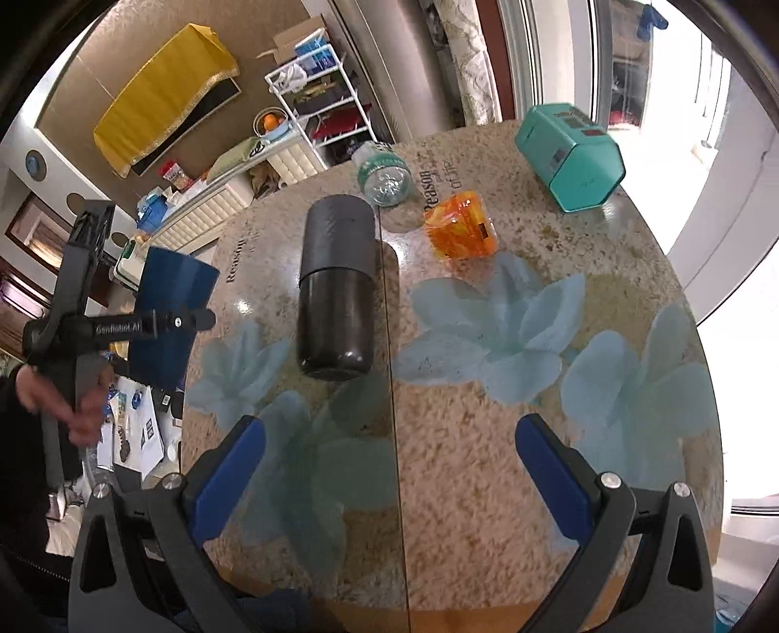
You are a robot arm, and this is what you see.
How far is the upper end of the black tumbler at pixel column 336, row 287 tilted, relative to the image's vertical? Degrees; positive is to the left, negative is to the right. -1
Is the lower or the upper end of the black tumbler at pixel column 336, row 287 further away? Upper.
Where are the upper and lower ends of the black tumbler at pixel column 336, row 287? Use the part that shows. column 340, row 194 and column 335, row 380
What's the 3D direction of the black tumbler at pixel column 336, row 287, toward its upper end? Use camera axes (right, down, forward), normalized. (-0.05, -0.95, 0.32)
